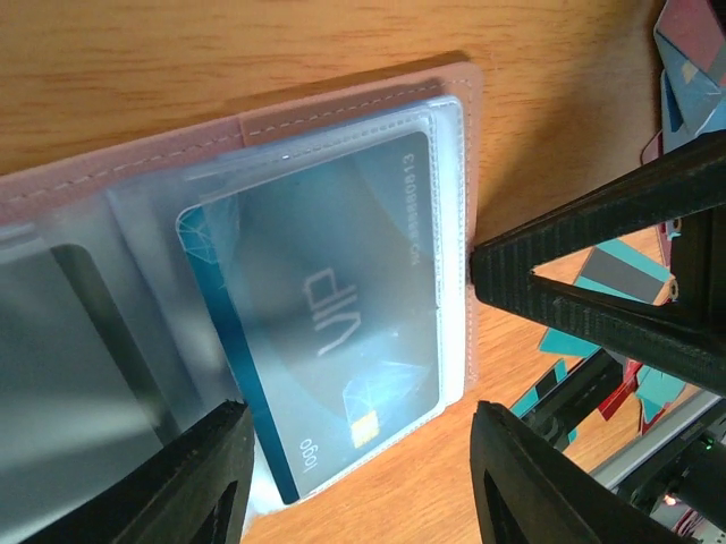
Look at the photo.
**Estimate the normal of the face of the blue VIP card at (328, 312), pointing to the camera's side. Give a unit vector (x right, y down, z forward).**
x=0.57, y=0.36, z=-0.74

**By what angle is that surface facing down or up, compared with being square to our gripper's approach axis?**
1° up.

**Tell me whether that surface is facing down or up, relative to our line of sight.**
Down.

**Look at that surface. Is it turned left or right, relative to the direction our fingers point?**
Right.

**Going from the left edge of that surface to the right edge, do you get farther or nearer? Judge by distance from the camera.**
Farther.

